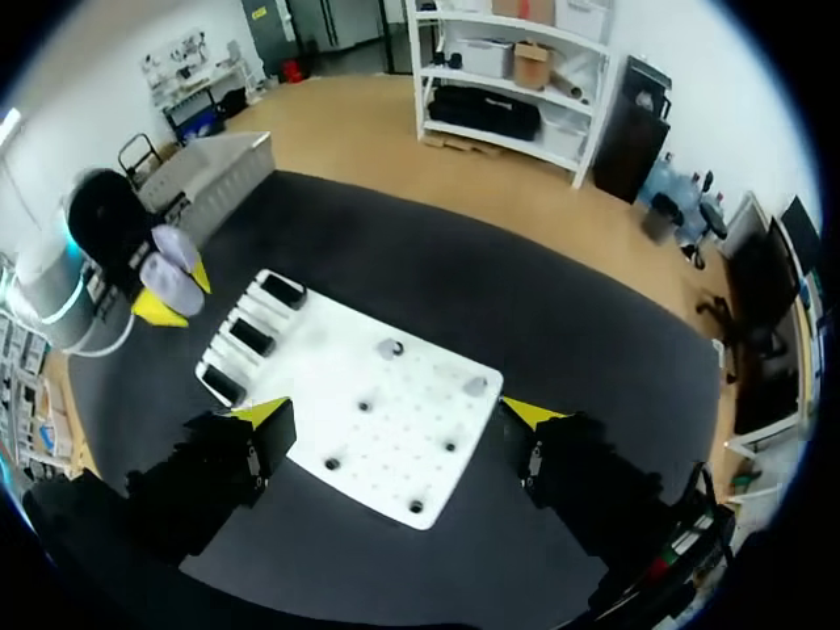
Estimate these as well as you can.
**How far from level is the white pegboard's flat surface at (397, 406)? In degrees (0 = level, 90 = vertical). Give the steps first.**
Normal (right, down, forward): [-0.02, -0.44, -0.90]
Up: [-0.02, -0.44, -0.90]
Result: 0 degrees.

